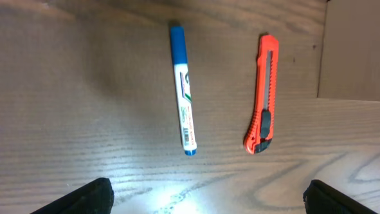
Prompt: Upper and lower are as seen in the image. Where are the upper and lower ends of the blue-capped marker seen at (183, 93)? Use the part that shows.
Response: (176, 26) and (190, 155)

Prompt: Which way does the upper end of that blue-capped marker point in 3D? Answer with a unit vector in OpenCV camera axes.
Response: x=-0.11, y=-0.99, z=-0.09

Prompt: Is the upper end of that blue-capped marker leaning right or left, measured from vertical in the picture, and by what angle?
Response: 6° left

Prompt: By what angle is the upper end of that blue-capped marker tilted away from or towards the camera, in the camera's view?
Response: 1° towards

